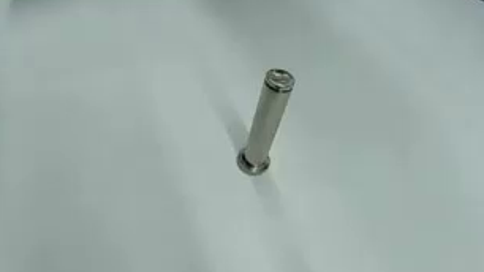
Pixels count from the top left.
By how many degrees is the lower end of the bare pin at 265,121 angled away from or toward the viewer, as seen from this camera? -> 48° away
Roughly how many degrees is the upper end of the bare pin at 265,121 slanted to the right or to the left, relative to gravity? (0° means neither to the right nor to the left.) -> 0°
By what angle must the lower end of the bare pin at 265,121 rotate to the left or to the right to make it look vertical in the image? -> turn it 19° right
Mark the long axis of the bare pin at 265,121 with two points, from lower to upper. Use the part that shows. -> 248,173 and 283,69
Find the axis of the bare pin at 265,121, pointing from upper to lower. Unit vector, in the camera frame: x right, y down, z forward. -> x=-0.17, y=0.62, z=0.76
